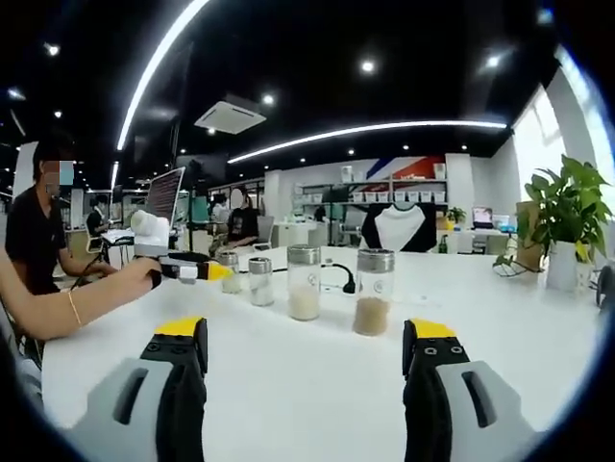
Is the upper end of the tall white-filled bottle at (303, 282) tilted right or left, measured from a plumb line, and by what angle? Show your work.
Ends: upper (301, 244); lower (305, 321)
Axis, lower to upper (right, down, forward): x=-0.04, y=-1.00, z=-0.06
Up: x=0.00, y=-1.00, z=-0.07
Result: 2° left

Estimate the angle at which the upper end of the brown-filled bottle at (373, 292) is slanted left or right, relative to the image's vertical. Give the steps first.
Ends: upper (377, 248); lower (367, 335)
Result: 6° right

